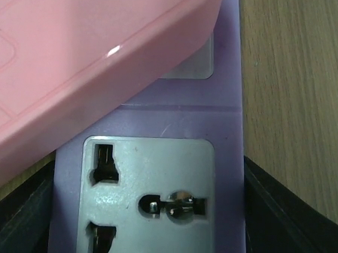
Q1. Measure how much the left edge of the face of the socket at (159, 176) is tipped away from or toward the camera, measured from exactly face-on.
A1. 4° away from the camera.

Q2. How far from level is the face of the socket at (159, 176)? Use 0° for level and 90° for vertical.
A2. 23°.

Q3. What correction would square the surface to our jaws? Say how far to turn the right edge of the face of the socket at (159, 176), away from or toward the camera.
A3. Turn it 6° away from the camera.

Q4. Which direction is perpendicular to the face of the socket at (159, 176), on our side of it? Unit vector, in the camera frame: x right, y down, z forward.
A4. (-0.04, 0.01, -1.00)

